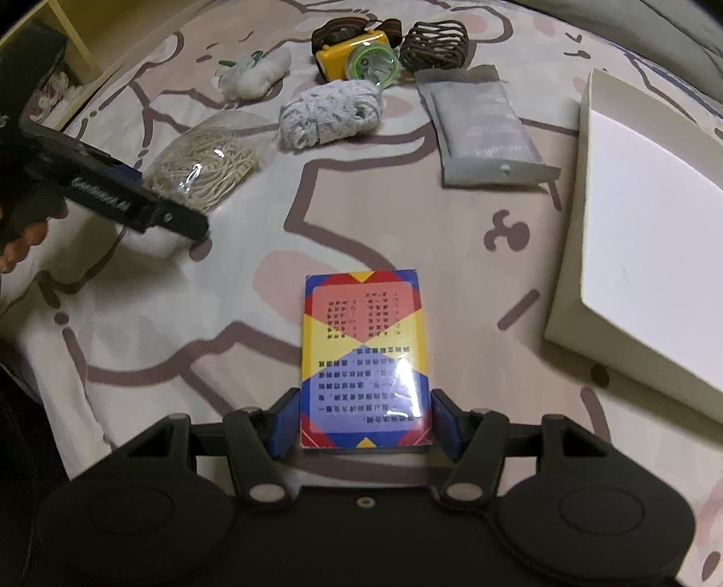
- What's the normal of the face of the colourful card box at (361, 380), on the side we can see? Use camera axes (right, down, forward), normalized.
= x=-0.09, y=-0.45, z=-0.89
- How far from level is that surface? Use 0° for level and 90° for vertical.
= 2 degrees
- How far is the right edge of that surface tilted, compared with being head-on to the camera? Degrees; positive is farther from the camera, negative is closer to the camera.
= -5
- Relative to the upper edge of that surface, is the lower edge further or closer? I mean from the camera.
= closer
